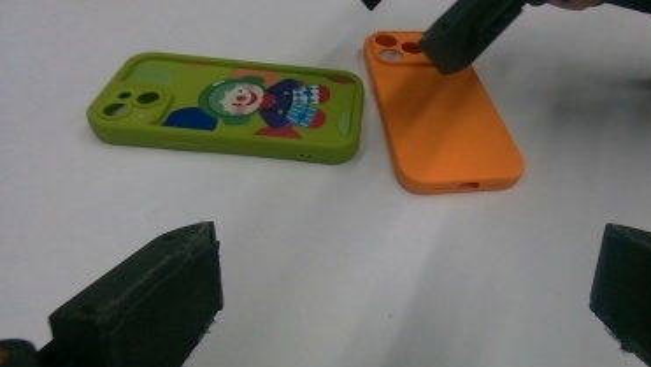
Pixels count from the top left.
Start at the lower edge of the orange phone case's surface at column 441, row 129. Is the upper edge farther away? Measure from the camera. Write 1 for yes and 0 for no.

1

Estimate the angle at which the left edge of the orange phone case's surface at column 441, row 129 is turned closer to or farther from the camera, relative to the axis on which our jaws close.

6° closer.

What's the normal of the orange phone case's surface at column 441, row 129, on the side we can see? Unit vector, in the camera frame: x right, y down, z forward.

[0.01, -0.66, -0.75]

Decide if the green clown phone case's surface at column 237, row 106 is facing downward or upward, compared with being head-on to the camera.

Up.

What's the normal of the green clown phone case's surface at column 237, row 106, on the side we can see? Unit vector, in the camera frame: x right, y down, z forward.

[0.01, -0.68, -0.74]

